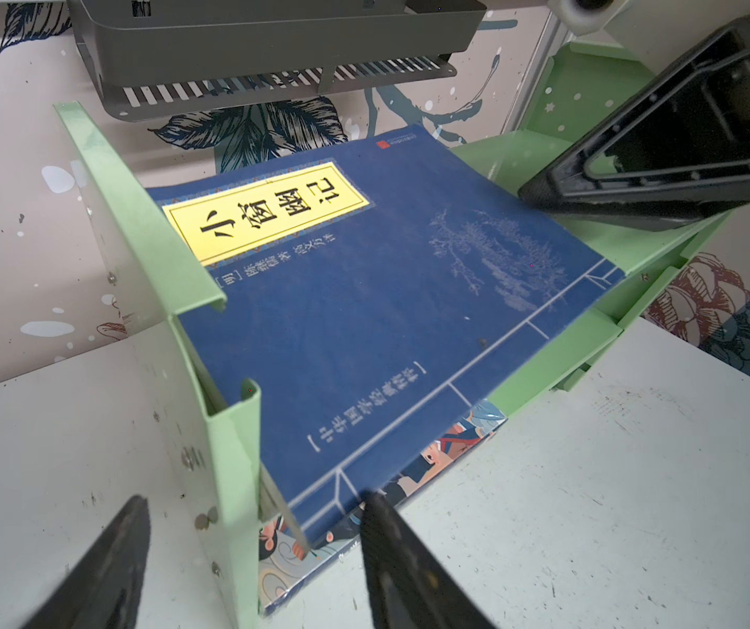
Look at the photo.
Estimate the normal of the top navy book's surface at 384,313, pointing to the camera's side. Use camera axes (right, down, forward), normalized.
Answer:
(0.35, -0.60, -0.72)
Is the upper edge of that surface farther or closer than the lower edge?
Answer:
farther
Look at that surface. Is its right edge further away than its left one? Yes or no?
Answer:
yes
